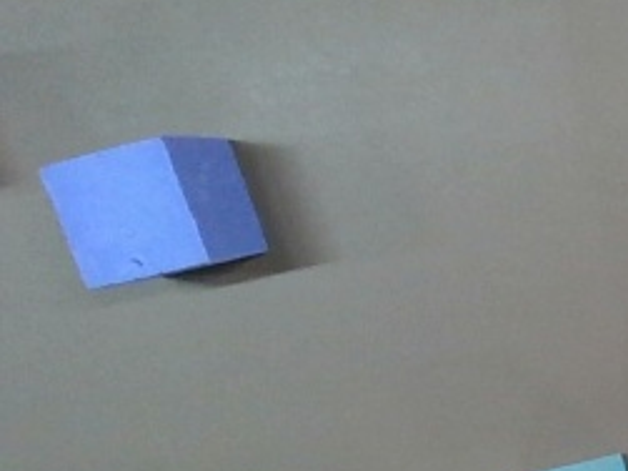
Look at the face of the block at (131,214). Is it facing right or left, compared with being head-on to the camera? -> left
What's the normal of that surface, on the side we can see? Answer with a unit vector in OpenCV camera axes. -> x=-0.42, y=0.11, z=-0.90
